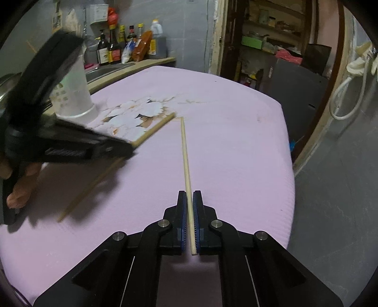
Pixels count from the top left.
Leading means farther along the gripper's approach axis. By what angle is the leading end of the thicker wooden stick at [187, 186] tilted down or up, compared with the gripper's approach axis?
Up by 30°
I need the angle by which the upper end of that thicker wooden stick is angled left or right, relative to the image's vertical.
Left by 5°
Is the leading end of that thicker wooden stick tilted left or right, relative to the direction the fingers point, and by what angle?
Left by 4°
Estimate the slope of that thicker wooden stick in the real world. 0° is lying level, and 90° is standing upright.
3°
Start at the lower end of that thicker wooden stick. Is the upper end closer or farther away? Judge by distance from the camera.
Farther away
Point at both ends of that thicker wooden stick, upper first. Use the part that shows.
[182, 116] and [193, 255]
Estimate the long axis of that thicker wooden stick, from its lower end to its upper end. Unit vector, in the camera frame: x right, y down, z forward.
(-0.07, -0.68, 0.73)
